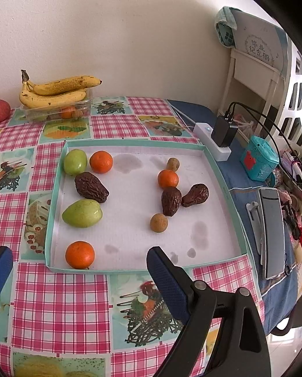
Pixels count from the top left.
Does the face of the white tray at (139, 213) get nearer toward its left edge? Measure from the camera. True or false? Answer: true
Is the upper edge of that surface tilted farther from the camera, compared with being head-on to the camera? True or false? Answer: true
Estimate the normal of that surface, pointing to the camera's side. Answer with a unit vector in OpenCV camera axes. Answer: x=0.22, y=-0.60, z=-0.77
